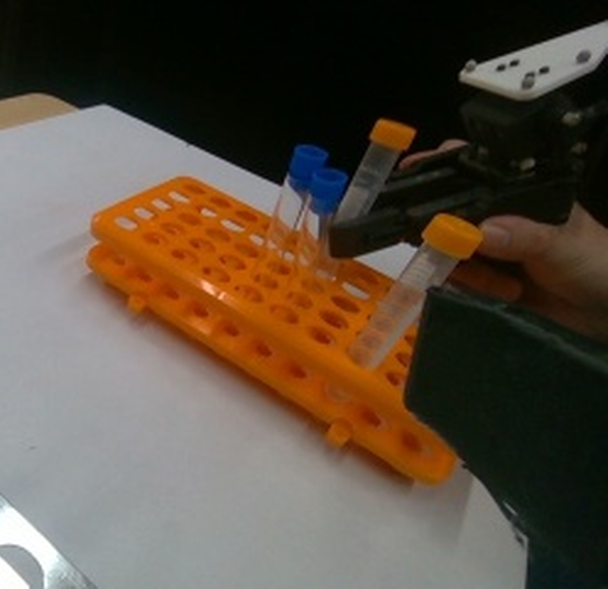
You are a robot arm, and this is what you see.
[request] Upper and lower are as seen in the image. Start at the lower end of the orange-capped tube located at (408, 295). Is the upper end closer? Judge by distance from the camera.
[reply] Yes
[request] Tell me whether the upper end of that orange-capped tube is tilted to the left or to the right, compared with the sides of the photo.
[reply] To the right
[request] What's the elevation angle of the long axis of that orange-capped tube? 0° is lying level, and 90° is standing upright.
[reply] 89°
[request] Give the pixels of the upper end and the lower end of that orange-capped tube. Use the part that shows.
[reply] (463, 220) and (357, 363)
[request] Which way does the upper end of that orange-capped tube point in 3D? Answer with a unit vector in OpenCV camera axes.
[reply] (0.42, -0.77, -0.49)
